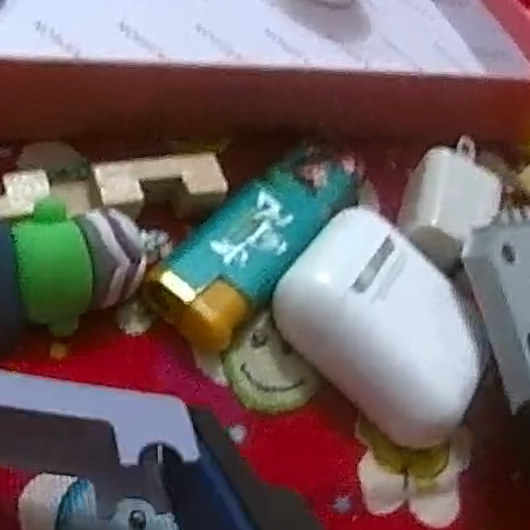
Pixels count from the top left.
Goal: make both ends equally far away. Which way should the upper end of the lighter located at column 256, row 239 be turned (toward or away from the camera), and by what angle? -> turn it 45 degrees toward the camera
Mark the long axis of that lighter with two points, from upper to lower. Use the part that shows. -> column 337, row 149 and column 172, row 326
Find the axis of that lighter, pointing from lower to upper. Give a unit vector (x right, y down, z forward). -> (0.50, -0.54, 0.68)
